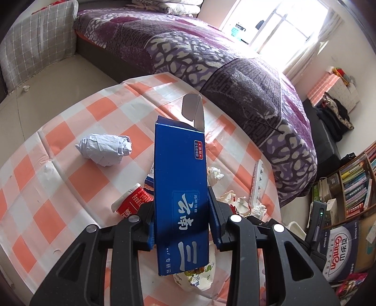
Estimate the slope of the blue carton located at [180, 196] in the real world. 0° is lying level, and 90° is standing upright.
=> 11°
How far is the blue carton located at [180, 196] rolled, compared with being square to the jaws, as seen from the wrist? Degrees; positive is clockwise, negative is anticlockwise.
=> -2
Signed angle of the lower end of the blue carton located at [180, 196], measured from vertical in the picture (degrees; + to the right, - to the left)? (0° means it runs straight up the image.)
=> 1
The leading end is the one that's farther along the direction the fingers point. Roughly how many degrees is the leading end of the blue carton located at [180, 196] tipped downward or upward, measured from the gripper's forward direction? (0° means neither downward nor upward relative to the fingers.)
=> 60° up
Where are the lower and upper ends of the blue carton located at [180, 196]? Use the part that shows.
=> [182, 275] and [179, 115]
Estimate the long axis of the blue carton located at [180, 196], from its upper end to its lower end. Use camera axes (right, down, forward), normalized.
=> x=0.03, y=0.96, z=-0.28
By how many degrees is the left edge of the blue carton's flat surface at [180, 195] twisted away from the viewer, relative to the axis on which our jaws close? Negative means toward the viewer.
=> -24
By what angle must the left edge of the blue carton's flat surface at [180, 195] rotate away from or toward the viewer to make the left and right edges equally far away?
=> Turn it 23° away from the viewer
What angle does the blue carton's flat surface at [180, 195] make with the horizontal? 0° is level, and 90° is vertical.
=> 12°
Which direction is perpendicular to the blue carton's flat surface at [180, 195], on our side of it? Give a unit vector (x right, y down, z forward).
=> x=0.43, y=-0.26, z=-0.86
